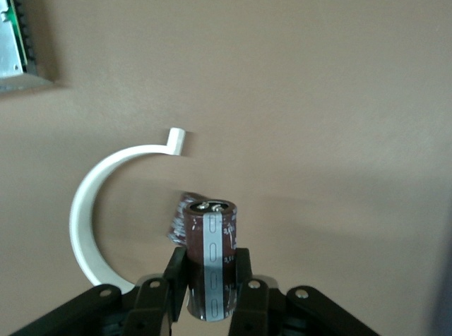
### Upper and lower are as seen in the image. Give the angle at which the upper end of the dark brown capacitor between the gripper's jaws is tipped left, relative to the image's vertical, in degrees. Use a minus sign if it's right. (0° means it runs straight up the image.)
3

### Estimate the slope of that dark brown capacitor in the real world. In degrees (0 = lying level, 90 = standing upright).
3 degrees.

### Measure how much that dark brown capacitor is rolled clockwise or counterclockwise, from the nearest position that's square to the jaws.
1 degree counterclockwise.

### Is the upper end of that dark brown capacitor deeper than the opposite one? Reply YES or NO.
NO

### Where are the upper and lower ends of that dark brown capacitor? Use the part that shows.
[208, 200] and [214, 320]

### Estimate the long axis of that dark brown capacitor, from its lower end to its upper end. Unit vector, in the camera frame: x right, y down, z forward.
[-0.03, -0.99, -0.14]

